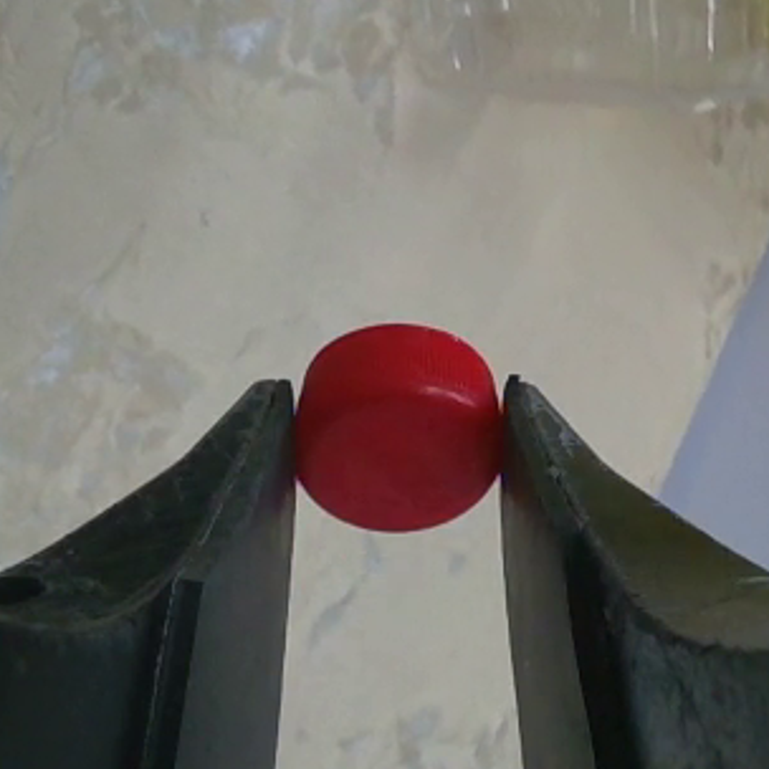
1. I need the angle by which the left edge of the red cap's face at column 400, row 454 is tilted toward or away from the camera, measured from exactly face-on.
4° toward.
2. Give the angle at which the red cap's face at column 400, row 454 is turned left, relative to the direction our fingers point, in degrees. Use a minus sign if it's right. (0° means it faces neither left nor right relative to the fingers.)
-4
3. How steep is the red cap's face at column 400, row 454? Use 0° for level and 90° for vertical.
39°.
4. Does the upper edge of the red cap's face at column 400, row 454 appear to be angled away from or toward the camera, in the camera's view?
Toward.
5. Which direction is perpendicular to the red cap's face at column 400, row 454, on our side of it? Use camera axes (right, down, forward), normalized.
(0.04, 0.65, -0.76)
